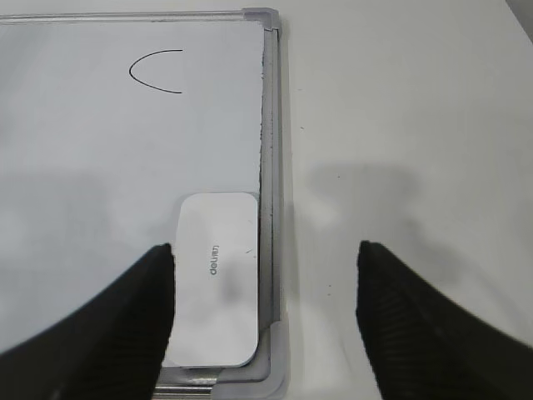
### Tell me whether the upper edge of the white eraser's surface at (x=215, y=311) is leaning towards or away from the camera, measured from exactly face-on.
away

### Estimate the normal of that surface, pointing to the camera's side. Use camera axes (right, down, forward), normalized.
x=-0.02, y=-0.52, z=-0.85

